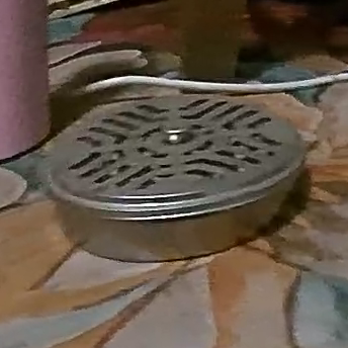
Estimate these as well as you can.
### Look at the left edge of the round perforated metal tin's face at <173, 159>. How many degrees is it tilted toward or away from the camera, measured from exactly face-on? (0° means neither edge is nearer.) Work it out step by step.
Normal (right, down, forward): [-0.02, -0.86, -0.50]
Result: Away by 2°.

